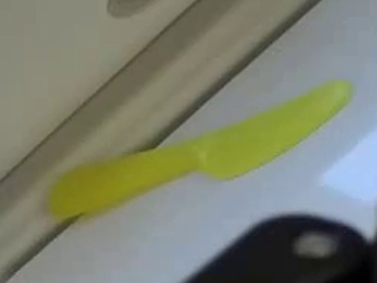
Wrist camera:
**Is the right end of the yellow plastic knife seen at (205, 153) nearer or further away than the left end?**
Nearer

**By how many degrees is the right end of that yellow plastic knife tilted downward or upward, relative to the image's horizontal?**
Upward by 18°

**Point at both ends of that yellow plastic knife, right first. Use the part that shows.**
(357, 105) and (46, 204)

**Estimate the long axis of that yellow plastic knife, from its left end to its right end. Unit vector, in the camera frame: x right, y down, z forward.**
(0.71, -0.23, -0.67)

